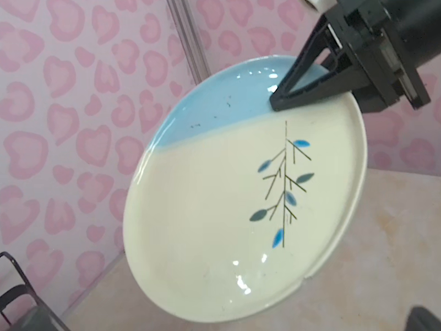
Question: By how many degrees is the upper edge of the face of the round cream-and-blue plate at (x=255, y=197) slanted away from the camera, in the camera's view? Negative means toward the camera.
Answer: 26

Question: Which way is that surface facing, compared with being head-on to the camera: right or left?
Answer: left

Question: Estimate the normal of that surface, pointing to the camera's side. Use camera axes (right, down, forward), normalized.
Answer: [-0.53, -0.46, -0.71]

